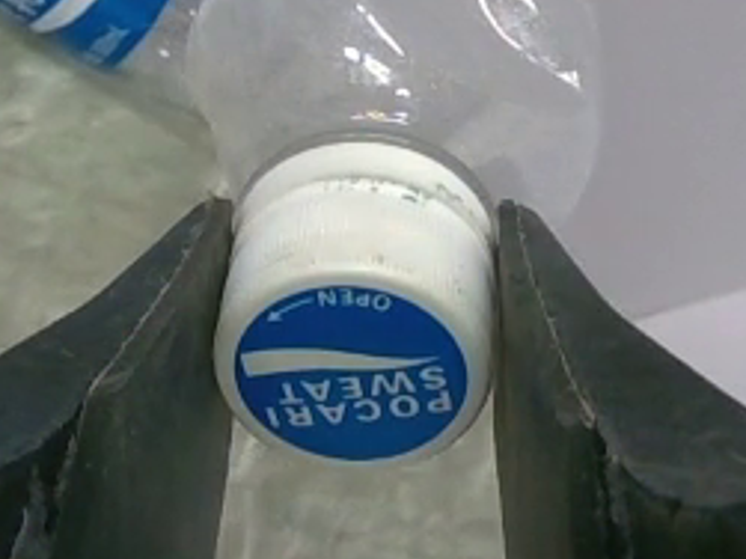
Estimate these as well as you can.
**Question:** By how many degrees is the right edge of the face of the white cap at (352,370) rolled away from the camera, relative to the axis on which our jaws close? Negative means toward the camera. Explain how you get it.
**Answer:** Normal (right, down, forward): [0.01, 0.54, -0.84]
Line between the fingertips: [1.00, 0.00, -0.04]
Result: 3

